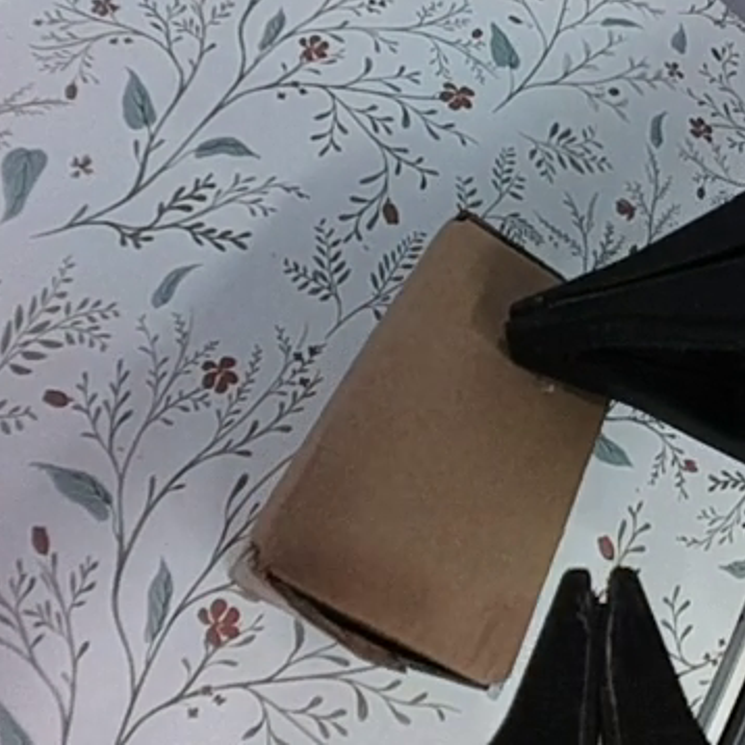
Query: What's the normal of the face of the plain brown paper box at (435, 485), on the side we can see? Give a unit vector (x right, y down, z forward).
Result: x=0.15, y=-0.36, z=-0.92
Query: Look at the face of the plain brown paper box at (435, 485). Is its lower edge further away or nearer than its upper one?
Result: Nearer
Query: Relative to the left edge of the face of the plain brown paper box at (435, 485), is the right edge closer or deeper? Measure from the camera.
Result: Deeper
